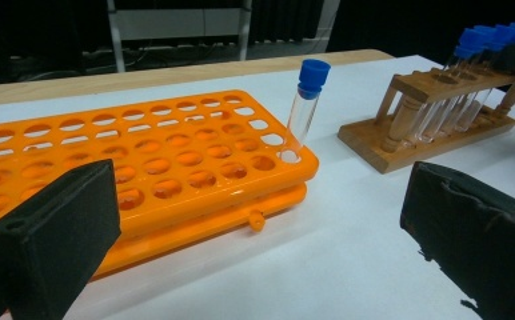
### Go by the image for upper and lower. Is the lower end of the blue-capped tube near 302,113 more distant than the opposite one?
Yes

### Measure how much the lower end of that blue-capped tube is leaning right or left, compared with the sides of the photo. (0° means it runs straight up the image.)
17 deg left

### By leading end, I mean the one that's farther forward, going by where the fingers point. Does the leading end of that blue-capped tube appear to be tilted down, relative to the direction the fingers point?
Yes

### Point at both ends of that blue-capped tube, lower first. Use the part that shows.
287,162 and 317,60

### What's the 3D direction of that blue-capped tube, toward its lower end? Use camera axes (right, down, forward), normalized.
[-0.15, 0.74, 0.65]

